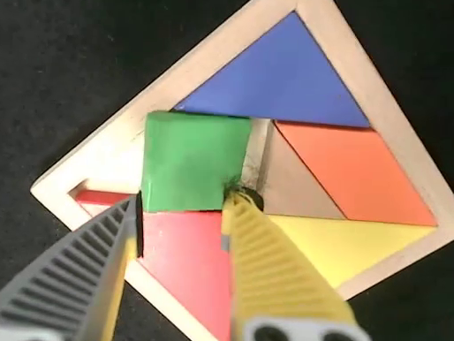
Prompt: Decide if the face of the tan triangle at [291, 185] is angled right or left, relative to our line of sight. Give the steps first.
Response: Normal (right, down, forward): (0.08, 0.51, -0.86)
Result: Right

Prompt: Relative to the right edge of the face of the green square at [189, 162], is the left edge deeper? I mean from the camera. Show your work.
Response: Normal (right, down, forward): (0.38, 0.30, -0.88)
Result: No

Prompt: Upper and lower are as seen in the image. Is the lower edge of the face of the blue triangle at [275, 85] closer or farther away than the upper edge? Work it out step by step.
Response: Normal (right, down, forward): (0.11, 0.51, -0.86)
Result: Farther away

